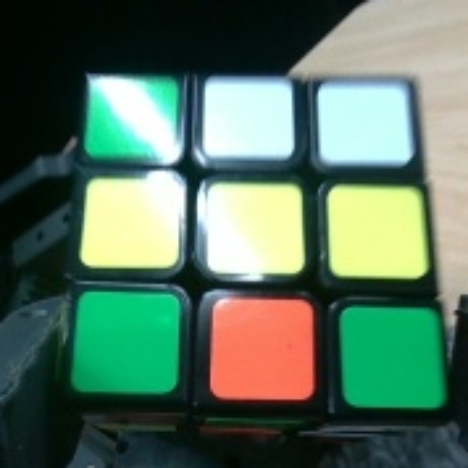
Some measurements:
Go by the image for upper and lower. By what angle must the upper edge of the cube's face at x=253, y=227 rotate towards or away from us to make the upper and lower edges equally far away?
Turn it 26° towards us.
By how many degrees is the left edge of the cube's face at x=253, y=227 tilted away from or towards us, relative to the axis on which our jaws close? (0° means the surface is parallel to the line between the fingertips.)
1° towards.
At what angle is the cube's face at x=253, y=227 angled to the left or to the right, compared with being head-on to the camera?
5° right.
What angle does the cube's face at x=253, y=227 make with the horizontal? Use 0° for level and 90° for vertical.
46°.
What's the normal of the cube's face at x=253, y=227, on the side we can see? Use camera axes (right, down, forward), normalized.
[0.05, -0.42, -0.90]
